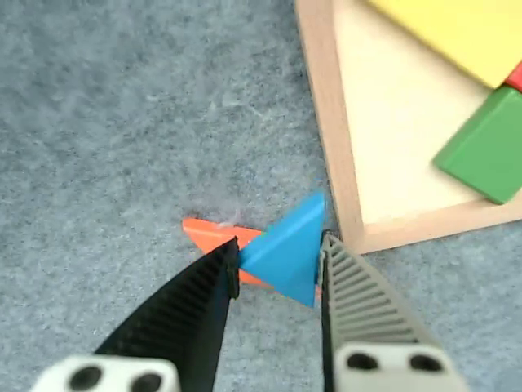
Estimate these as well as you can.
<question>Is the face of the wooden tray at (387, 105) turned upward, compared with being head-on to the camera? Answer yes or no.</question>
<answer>no</answer>
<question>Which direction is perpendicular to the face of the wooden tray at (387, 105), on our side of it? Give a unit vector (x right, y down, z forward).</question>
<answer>(0.04, 0.53, -0.85)</answer>
